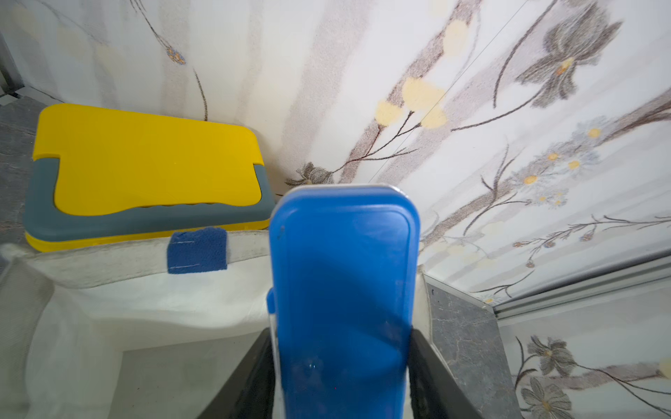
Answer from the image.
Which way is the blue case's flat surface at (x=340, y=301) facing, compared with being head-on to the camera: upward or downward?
Down
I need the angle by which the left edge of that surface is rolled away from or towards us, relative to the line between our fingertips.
Towards by 4 degrees
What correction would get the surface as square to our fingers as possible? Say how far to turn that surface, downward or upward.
Turn it down by 14 degrees
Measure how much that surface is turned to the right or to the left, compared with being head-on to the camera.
Right by 5 degrees
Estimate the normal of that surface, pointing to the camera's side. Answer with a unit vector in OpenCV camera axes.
[0.05, 0.23, -0.97]
